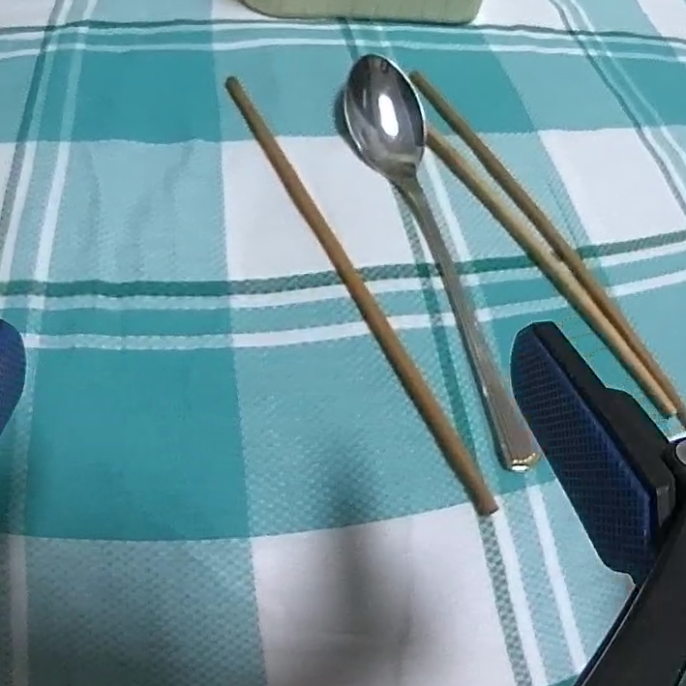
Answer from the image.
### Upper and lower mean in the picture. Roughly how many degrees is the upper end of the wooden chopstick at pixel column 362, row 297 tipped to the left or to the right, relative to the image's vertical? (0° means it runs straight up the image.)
31 degrees left.

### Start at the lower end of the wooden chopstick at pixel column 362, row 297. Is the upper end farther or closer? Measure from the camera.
Farther.

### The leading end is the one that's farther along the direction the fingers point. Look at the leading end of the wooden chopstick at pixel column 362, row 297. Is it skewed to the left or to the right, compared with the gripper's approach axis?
Left.

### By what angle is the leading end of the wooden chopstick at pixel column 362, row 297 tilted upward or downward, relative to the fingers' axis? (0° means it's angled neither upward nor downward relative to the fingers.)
33 degrees up.

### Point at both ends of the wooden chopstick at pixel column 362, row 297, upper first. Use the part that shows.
column 228, row 78 and column 492, row 513

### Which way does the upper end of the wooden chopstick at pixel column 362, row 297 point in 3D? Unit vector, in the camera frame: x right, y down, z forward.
[-0.47, -0.83, 0.30]

